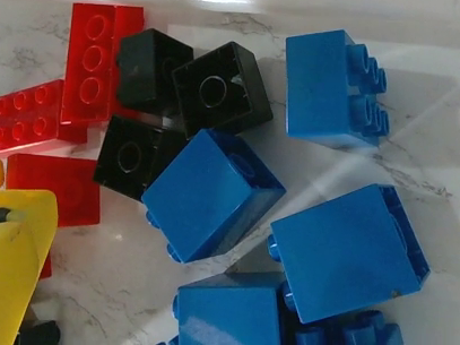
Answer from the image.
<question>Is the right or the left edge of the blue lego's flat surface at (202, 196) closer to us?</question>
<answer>the right edge</answer>
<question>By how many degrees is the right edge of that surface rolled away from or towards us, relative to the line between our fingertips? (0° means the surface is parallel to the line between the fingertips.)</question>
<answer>26° towards us</answer>
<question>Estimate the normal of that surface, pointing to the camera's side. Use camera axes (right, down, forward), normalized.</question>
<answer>[-0.49, -0.04, -0.87]</answer>
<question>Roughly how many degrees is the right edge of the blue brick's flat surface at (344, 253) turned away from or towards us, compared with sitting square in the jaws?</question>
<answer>24° towards us</answer>
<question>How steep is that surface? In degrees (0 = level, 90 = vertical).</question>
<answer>1°</answer>
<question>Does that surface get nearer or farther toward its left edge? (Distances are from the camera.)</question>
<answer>farther</answer>
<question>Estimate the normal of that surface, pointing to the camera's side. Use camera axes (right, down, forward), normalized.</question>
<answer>[-0.47, -0.04, -0.88]</answer>
